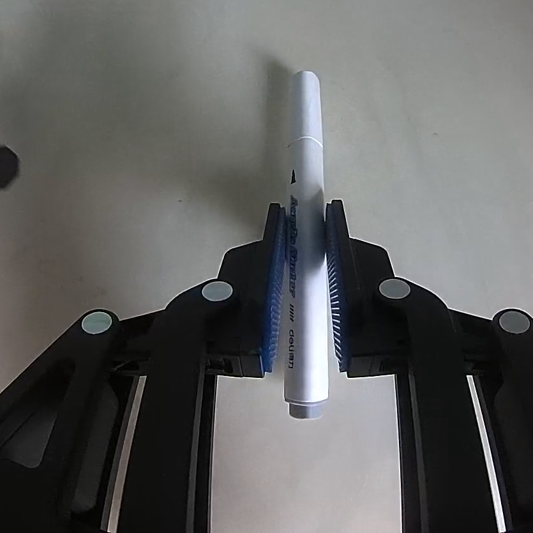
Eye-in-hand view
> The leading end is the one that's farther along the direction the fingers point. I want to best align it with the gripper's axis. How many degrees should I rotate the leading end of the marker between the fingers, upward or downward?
turn it 38° down
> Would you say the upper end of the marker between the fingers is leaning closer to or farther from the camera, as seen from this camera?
farther
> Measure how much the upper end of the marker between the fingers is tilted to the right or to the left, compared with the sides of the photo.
0°
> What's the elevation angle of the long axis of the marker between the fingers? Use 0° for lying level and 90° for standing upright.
6°
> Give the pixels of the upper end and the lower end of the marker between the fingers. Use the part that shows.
<306, 71> and <307, 418>
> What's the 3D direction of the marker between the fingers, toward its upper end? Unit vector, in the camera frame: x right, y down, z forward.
x=0.04, y=-0.96, z=0.26
